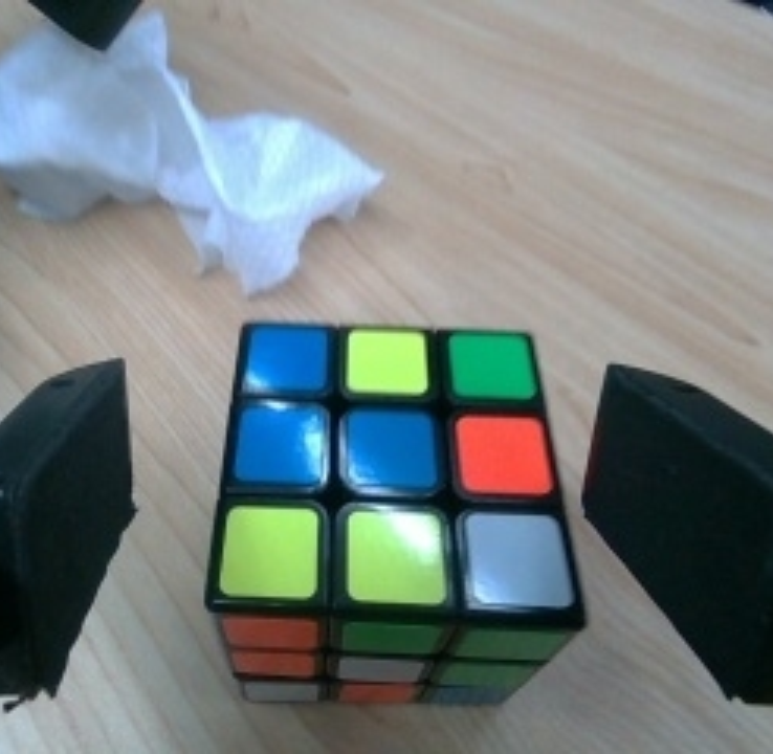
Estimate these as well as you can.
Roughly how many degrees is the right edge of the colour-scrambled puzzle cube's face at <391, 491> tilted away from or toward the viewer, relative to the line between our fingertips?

4° toward

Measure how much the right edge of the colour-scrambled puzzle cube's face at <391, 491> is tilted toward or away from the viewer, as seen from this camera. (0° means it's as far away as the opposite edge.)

5° away

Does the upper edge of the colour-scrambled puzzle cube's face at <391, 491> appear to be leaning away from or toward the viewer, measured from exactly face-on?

Away

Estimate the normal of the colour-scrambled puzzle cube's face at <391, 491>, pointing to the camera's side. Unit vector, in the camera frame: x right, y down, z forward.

[0.06, -0.57, -0.82]

